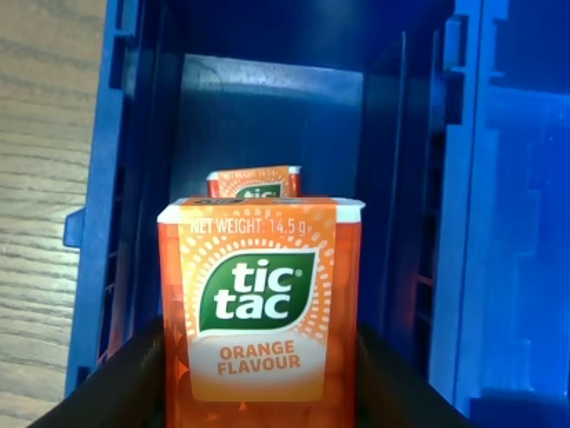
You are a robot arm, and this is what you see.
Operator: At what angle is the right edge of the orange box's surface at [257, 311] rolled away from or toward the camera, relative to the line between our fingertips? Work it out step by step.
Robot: Normal (right, down, forward): (0.13, 0.10, -0.99)
Line between the fingertips: (1.00, 0.02, 0.01)
Result: away from the camera by 7°
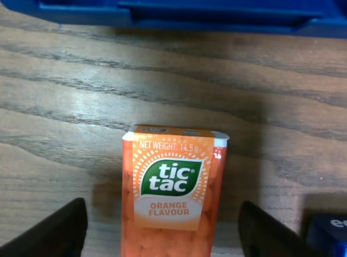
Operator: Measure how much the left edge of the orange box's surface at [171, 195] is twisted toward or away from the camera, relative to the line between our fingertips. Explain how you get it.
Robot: Normal (right, down, forward): (0.04, 0.19, -0.98)
Line between the fingertips: (1.00, 0.01, 0.00)
Result: toward the camera by 2°
